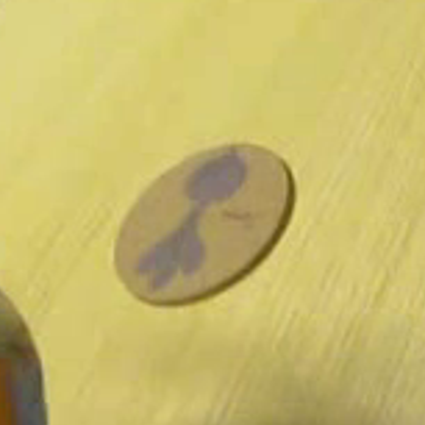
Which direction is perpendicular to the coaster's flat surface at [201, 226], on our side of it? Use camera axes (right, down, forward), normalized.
x=-0.49, y=-0.59, z=-0.64

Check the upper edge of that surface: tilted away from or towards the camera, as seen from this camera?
away from the camera

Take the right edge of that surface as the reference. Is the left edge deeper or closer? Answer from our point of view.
deeper

